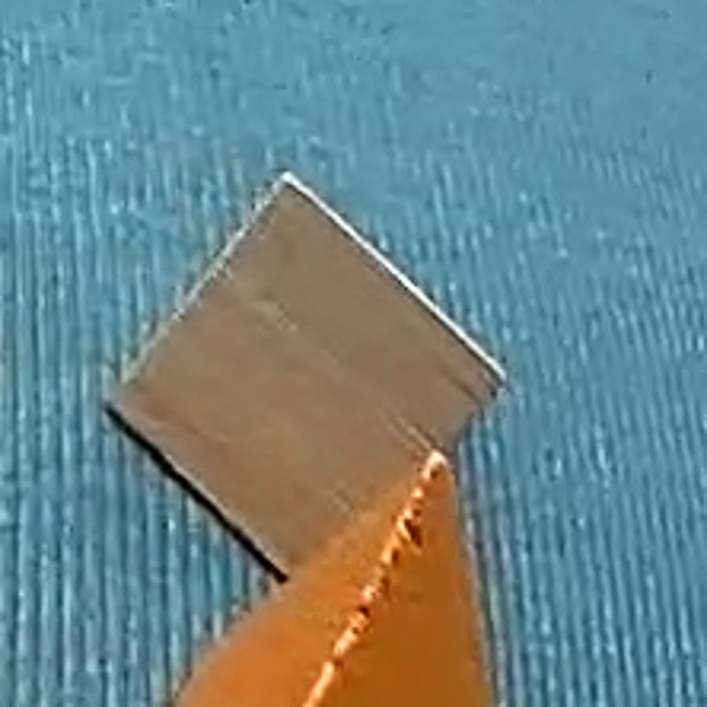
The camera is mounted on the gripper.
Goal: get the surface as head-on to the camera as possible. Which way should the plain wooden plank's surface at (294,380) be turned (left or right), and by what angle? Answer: turn it 3° left
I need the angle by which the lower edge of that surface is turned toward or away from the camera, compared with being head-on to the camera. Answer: 2° away
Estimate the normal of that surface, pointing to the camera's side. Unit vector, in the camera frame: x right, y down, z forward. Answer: [0.08, 0.03, -1.00]
